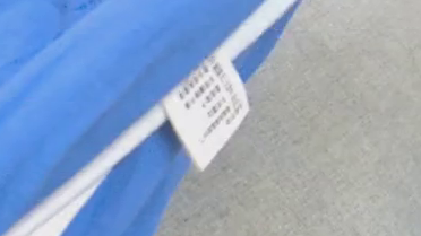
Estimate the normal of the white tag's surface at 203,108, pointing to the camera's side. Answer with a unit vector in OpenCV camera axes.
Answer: [0.83, -0.03, -0.55]
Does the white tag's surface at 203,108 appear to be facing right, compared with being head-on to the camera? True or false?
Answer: true
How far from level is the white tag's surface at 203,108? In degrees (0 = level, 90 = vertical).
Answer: 38°
